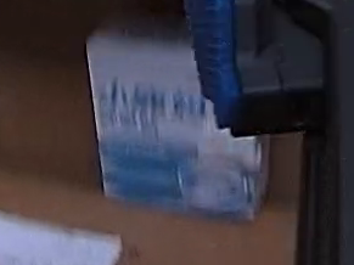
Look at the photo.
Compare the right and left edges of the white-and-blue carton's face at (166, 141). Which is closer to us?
right
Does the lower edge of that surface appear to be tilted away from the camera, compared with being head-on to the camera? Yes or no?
yes
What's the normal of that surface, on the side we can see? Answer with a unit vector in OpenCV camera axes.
(-0.31, 0.59, -0.75)
